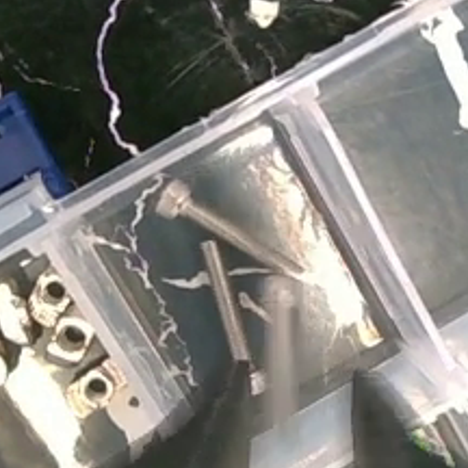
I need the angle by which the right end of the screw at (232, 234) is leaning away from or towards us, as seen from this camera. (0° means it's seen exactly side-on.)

Away by 7 degrees

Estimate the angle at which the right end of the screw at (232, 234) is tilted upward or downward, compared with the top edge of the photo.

Down by 31 degrees

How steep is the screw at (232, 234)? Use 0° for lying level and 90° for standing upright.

2 degrees

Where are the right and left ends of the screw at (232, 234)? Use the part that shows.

(301, 276) and (161, 192)

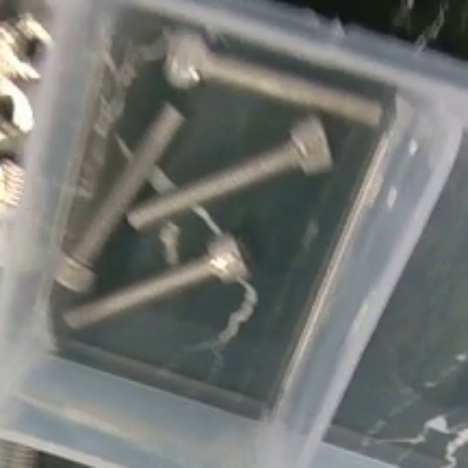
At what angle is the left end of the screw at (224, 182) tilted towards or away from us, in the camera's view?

Away by 6 degrees

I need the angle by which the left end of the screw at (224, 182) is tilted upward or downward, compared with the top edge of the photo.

Down by 22 degrees

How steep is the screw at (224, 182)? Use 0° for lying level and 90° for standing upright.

1 degree

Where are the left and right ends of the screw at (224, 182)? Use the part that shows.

(128, 221) and (327, 141)

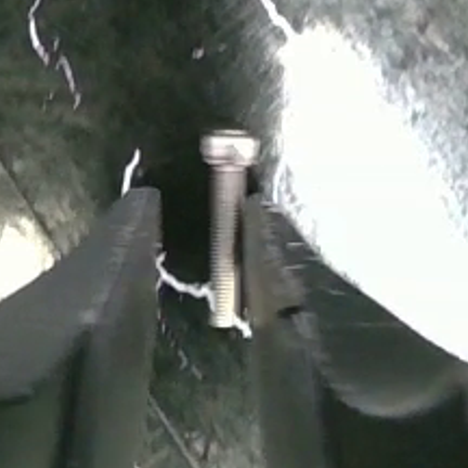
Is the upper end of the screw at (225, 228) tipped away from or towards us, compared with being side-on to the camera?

Towards

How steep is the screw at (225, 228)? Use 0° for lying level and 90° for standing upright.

4 degrees

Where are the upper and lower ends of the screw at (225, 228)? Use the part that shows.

(230, 130) and (220, 328)

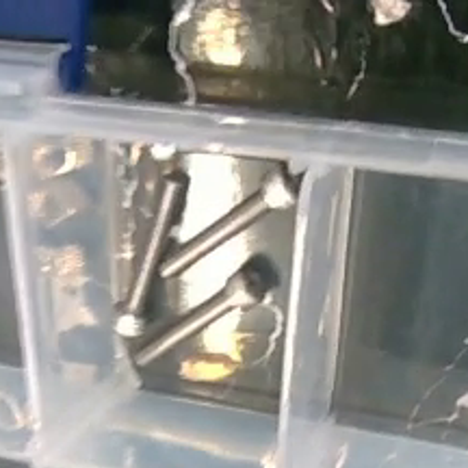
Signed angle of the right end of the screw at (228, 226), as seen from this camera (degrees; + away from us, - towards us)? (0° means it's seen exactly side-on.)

-23

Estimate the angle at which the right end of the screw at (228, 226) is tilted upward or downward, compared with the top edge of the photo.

Up by 36 degrees

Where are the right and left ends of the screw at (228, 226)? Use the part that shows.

(299, 175) and (160, 275)

